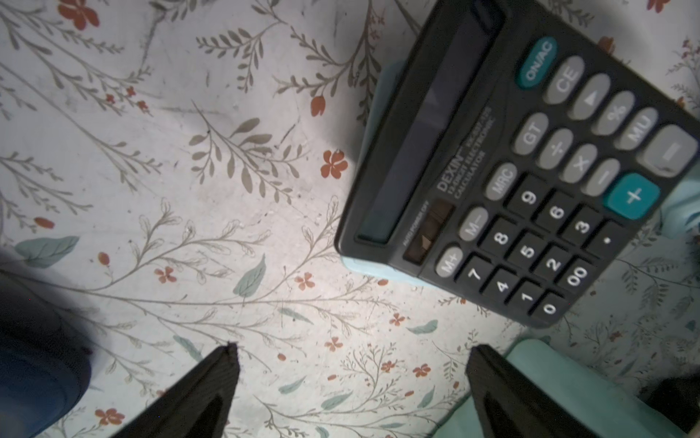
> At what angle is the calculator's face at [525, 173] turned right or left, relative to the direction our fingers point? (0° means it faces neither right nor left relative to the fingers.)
Right by 3°
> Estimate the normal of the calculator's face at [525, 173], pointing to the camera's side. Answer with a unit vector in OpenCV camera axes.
x=0.05, y=0.37, z=-0.93
